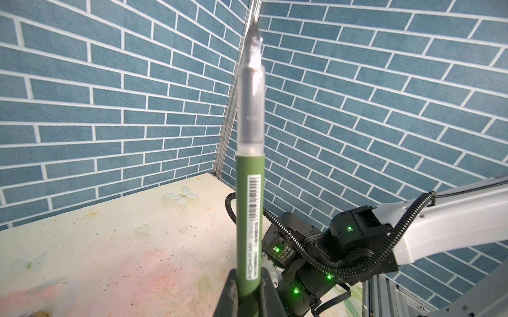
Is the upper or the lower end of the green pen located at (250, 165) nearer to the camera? upper
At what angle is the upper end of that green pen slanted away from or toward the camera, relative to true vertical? away by 11 degrees
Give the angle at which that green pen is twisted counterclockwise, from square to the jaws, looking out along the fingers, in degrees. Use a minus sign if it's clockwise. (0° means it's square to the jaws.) -1
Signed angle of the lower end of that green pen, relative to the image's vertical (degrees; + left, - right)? 1
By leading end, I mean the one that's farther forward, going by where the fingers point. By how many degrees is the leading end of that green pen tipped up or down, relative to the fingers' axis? up by 75 degrees
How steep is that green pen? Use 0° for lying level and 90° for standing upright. 69 degrees
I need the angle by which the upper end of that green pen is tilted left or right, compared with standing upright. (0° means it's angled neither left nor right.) left by 18 degrees
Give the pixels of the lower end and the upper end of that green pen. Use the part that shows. (248, 301) and (252, 22)
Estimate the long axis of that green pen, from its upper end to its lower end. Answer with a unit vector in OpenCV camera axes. (-0.02, 0.99, 0.12)
